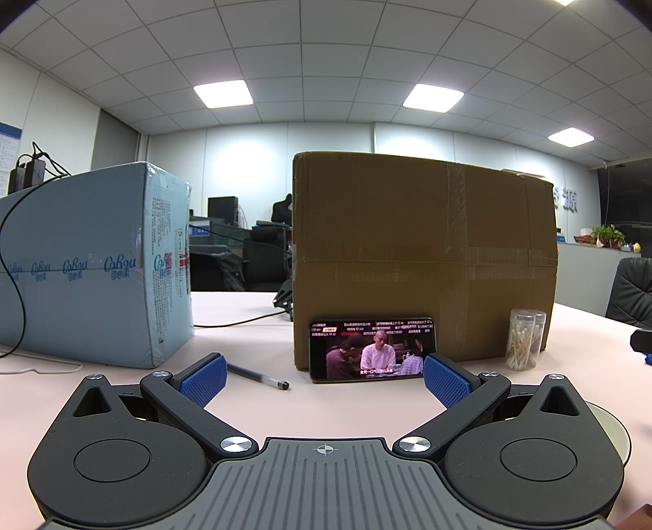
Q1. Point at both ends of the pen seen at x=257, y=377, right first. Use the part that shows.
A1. x=289, y=387 and x=226, y=366

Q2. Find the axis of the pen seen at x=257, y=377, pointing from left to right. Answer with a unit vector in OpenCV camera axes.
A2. [0.87, 0.04, -0.50]

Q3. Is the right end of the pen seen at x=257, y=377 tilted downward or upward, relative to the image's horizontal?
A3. downward

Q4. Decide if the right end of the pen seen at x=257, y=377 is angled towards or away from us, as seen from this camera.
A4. towards us

